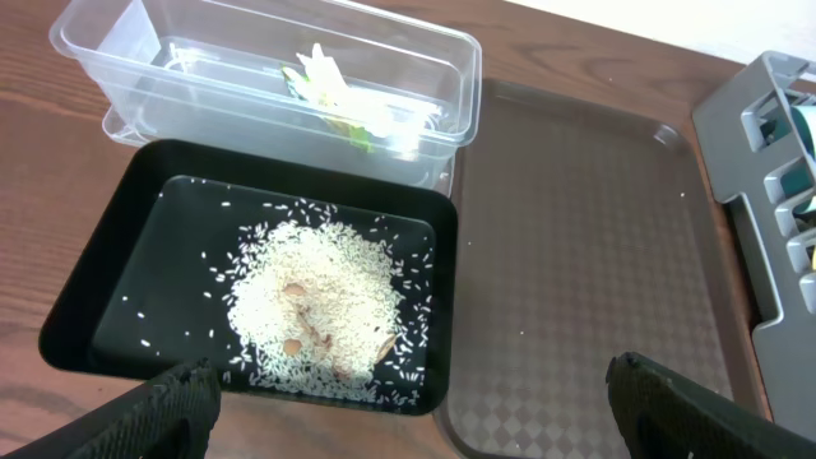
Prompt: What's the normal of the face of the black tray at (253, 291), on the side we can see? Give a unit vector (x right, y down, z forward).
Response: (0.19, -0.45, -0.87)

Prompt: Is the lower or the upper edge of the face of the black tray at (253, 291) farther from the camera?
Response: The upper edge

